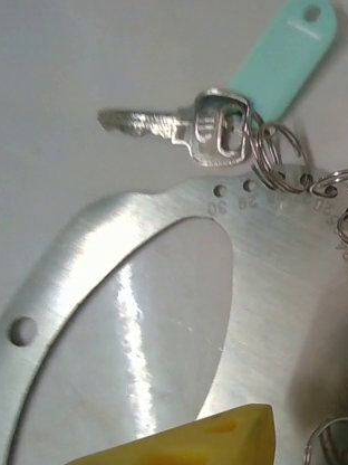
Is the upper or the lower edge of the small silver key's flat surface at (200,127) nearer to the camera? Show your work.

Normal (right, down, forward): x=-0.40, y=-0.19, z=-0.90
Result: the lower edge

